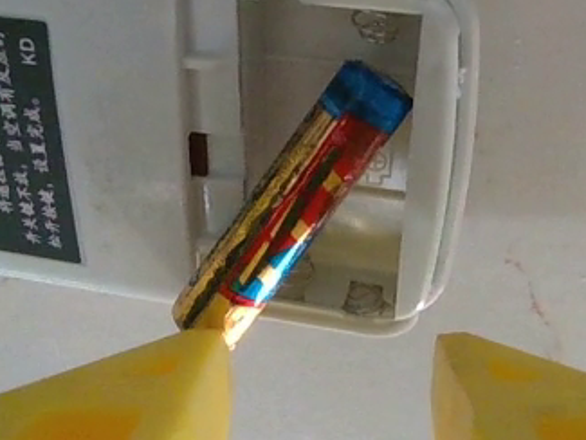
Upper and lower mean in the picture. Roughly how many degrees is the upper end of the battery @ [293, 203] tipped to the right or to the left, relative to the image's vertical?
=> To the right by 35°.
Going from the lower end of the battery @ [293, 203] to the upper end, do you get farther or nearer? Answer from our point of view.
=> Nearer.
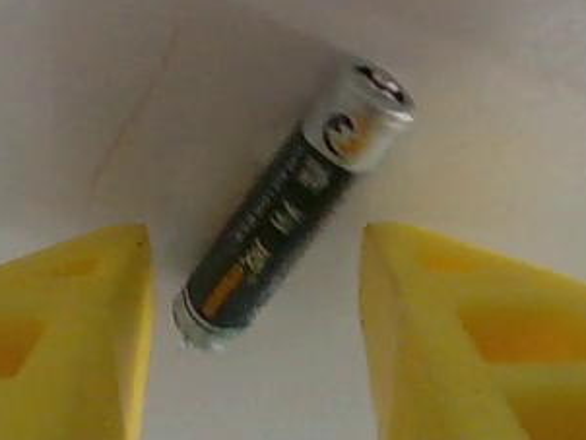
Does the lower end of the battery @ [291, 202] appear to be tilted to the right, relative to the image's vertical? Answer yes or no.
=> No.
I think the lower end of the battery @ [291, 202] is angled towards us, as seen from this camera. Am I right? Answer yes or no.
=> No.
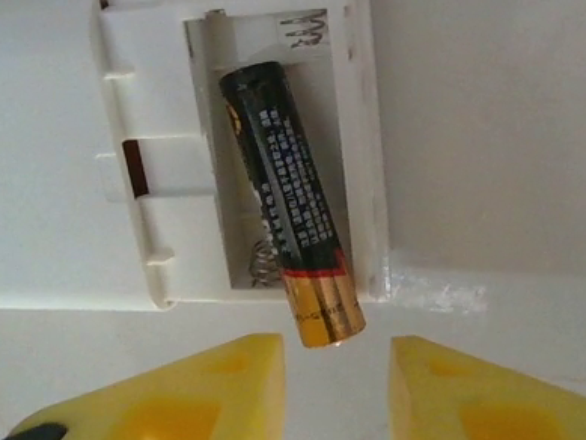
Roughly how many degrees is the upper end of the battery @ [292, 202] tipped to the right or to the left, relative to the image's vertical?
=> To the left by 18°.
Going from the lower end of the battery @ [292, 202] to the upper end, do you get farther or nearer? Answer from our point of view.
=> Nearer.
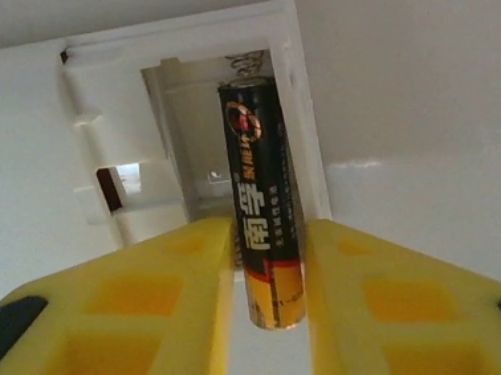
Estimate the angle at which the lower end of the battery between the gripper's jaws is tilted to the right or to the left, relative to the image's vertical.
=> To the right by 7°.
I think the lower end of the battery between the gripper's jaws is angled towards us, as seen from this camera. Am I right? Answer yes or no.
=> No.
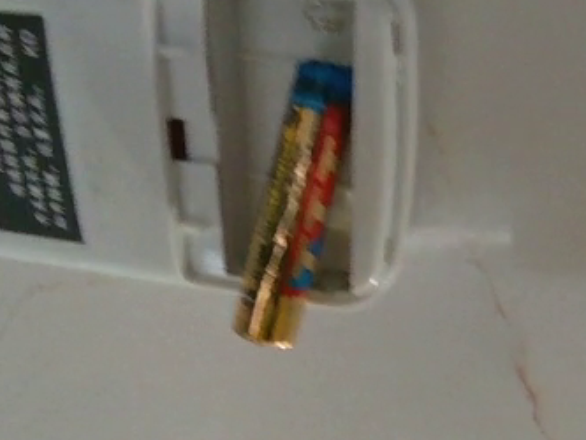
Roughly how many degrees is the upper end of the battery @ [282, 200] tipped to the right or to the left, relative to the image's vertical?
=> To the right by 14°.
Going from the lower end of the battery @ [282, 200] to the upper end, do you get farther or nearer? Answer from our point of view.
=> Nearer.
